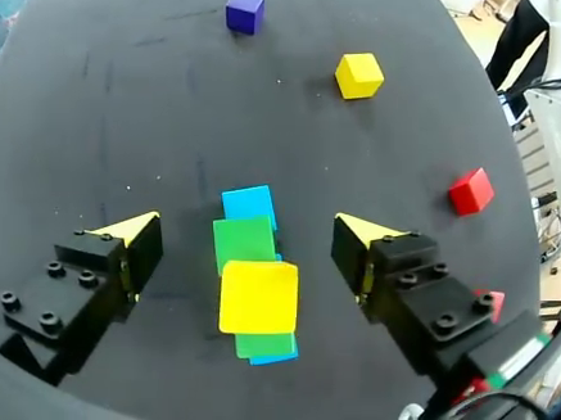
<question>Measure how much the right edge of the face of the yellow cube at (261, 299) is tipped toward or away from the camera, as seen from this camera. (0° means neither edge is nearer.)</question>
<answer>3 degrees away from the camera</answer>
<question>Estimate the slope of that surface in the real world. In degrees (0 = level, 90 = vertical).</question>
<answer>2 degrees</answer>
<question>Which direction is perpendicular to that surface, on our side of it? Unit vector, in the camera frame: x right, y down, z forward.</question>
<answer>(0.12, -0.14, -0.98)</answer>
